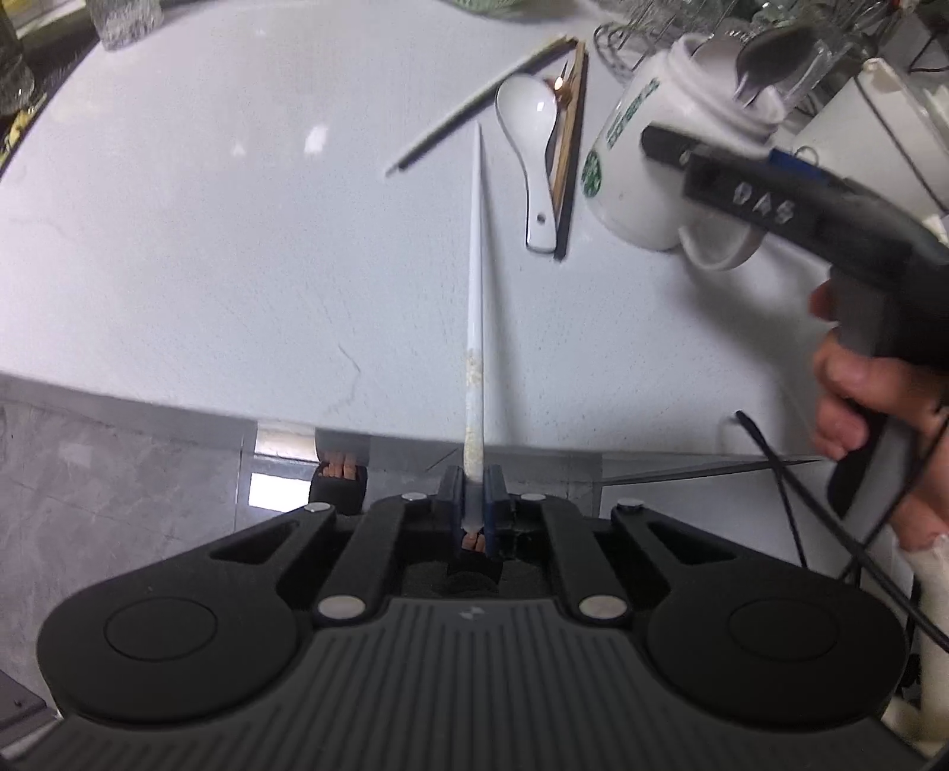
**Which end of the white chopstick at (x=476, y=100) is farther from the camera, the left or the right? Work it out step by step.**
Ends: right (x=571, y=33); left (x=387, y=177)
Axis, left to right (right, down, forward): (0.55, -0.79, 0.27)
Result: Right

